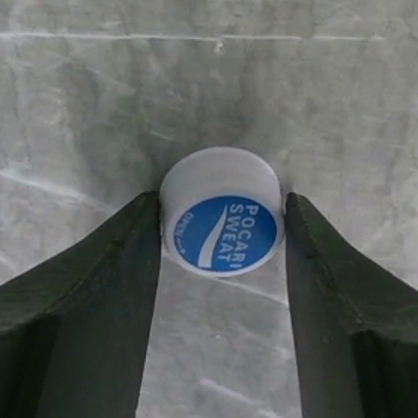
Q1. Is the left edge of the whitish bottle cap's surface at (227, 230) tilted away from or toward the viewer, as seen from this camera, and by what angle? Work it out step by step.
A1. Normal (right, down, forward): (0.07, 0.60, -0.80)
Result: 7 degrees toward.

